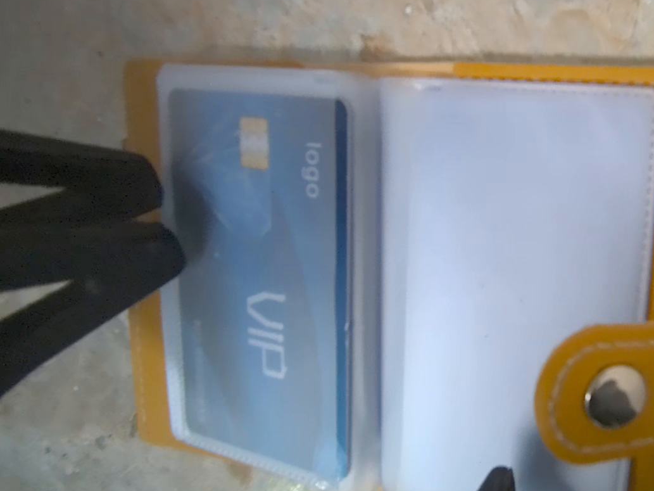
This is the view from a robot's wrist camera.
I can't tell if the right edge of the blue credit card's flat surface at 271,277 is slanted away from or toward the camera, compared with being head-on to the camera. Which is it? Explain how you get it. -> Normal (right, down, forward): (-0.72, 0.10, -0.68)
Result: toward the camera
